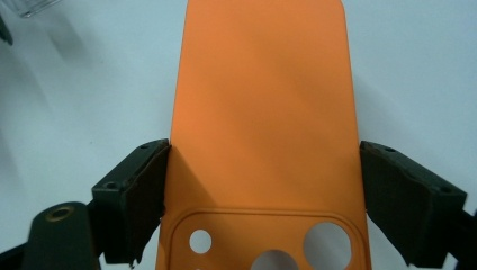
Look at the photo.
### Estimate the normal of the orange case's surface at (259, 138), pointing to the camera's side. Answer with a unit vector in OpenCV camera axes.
[-0.01, -0.30, -0.95]

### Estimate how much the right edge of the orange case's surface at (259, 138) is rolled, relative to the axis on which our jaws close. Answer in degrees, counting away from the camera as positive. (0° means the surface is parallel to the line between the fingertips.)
-1

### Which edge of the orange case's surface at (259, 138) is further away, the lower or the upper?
upper

